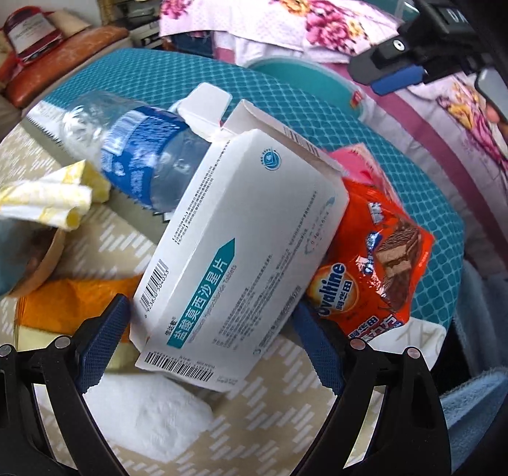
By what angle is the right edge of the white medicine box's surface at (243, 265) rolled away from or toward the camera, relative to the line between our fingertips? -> 5° away.
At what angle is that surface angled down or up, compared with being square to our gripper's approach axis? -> 2° up.
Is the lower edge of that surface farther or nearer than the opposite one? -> Farther.
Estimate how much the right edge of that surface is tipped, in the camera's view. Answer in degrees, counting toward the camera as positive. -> -15
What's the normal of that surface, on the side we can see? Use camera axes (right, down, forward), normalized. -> (0.28, 0.22, -0.93)
